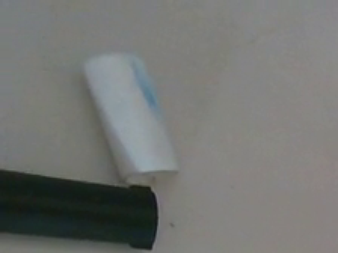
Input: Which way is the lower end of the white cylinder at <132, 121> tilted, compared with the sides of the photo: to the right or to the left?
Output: Right
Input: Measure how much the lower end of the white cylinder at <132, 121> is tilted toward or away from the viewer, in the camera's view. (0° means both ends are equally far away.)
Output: Toward by 17 deg
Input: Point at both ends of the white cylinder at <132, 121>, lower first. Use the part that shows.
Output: <154, 182> and <106, 53>
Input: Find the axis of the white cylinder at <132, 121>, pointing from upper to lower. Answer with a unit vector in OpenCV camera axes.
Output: x=0.25, y=0.93, z=-0.27
